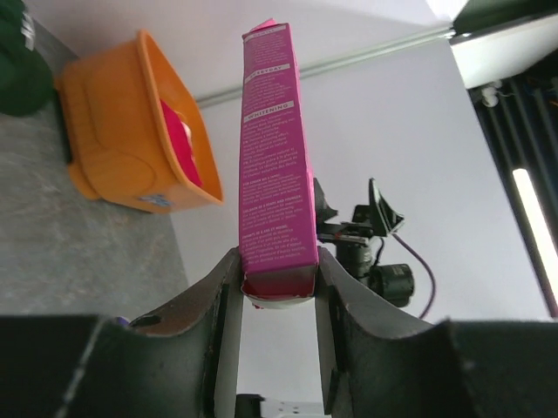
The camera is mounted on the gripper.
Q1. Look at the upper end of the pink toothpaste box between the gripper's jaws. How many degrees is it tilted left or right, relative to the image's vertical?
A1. left by 2°

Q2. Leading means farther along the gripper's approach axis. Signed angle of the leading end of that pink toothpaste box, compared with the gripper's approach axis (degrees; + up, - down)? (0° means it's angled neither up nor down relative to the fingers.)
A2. 11

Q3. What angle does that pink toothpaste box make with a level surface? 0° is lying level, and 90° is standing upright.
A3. 12°

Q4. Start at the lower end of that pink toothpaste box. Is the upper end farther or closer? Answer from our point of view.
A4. farther

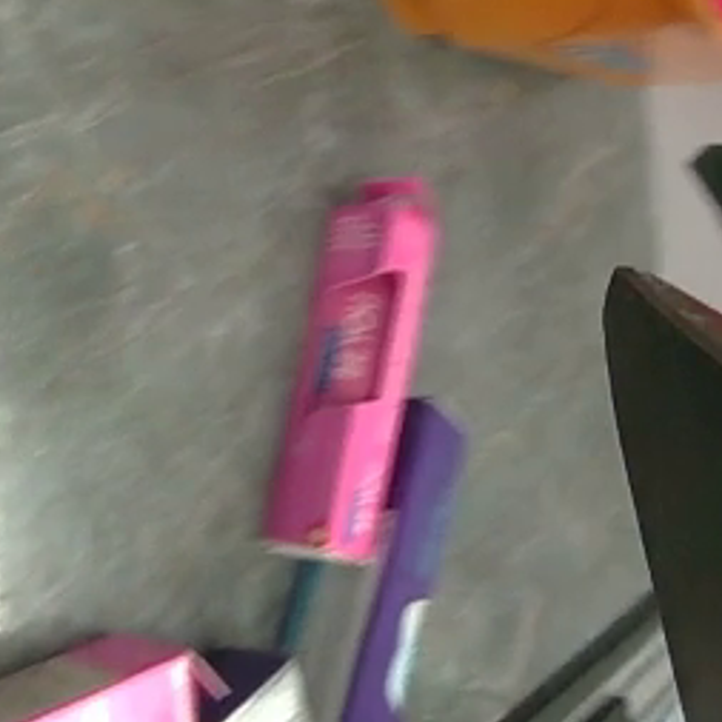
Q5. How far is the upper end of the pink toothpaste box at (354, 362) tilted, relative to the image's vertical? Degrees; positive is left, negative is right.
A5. -11

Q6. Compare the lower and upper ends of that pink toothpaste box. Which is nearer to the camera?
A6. the lower end

